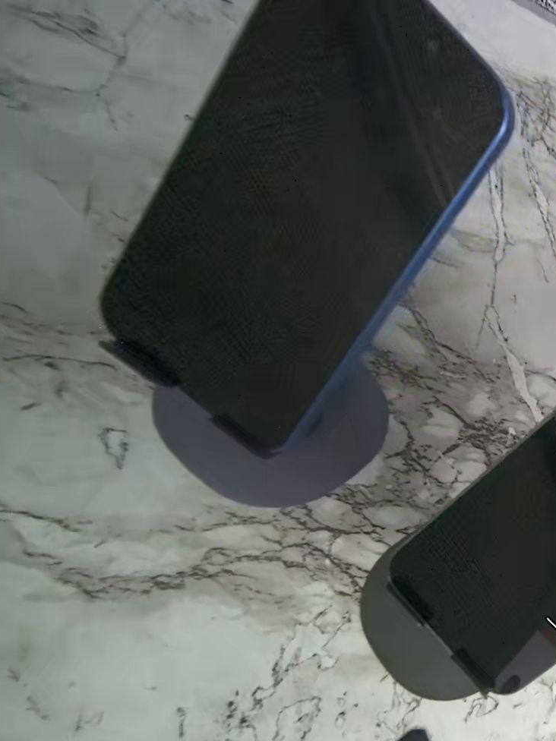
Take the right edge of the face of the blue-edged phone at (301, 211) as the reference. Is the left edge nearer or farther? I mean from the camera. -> farther
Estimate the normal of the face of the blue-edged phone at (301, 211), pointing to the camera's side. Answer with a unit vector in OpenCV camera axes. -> [-0.60, 0.18, -0.78]
